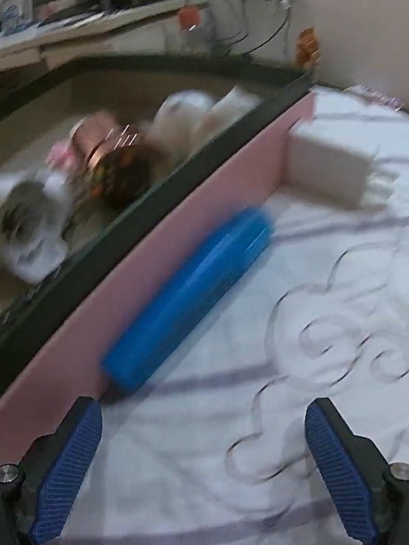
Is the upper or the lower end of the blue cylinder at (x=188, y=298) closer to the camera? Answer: Lower.
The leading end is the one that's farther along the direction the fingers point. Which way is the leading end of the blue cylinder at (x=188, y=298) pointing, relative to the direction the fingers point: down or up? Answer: Up.
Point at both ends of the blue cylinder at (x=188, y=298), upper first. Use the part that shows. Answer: (x=264, y=211) and (x=112, y=387)
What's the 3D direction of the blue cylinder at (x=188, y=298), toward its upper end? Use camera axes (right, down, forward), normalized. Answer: (0.59, -0.67, 0.45)
